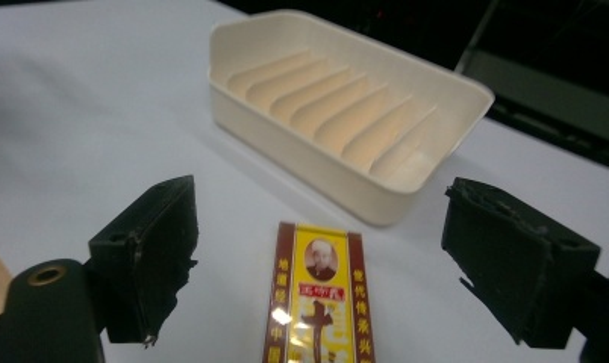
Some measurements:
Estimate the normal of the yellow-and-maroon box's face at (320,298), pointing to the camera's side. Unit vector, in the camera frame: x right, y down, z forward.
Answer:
x=0.17, y=-0.73, z=-0.66
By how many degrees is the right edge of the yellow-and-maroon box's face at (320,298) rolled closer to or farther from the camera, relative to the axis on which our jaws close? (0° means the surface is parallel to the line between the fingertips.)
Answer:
8 deg farther from the camera.
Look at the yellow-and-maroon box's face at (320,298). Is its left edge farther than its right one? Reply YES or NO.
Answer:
NO
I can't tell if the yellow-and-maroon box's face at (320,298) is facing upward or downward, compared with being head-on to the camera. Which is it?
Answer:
Upward.
